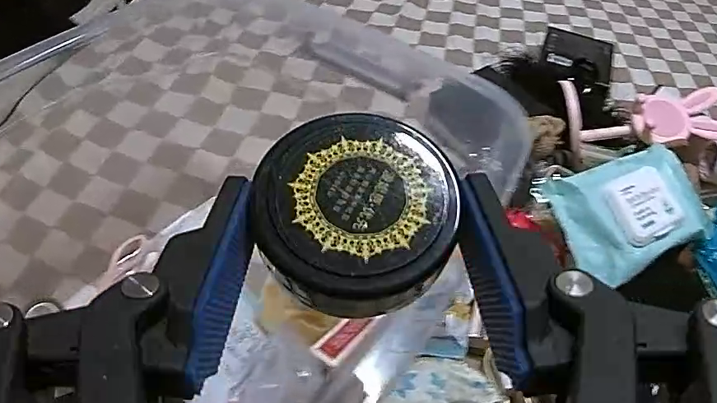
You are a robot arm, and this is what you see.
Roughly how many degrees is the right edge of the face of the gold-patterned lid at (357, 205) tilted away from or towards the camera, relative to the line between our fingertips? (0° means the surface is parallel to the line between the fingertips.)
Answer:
Away from the camera by 1 deg
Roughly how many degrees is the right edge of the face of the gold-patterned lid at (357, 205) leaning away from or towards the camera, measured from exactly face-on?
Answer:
Away from the camera by 2 deg
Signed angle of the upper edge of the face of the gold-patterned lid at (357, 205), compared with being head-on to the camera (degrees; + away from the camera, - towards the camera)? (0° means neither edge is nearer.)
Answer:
29
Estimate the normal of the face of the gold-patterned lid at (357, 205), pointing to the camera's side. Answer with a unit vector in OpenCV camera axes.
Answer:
x=0.04, y=-0.49, z=-0.87
